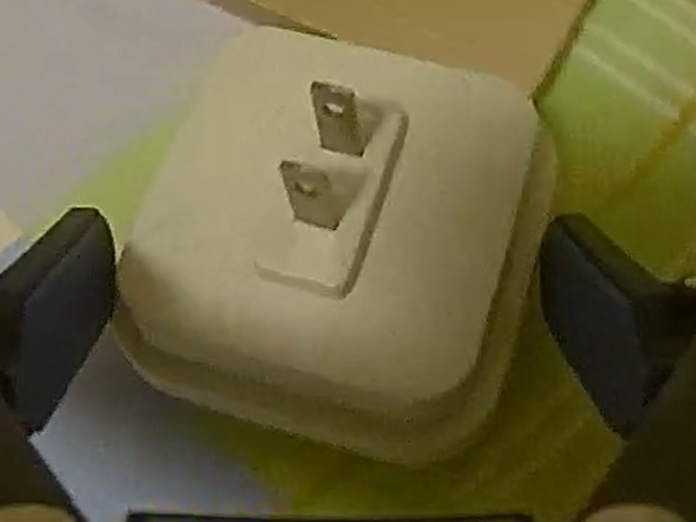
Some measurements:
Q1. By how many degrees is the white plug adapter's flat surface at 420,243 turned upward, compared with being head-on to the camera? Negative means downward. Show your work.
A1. Normal (right, down, forward): (0.01, -0.31, -0.95)
Result: 19

